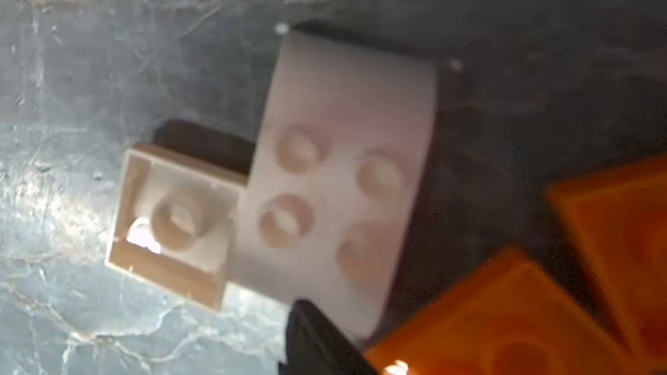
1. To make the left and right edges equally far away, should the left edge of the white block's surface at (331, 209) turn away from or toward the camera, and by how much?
turn it 1° away from the camera
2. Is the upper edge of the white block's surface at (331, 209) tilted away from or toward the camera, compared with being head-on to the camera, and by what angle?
16° toward
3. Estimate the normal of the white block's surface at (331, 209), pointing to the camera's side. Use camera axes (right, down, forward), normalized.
[0.02, 0.24, -0.97]
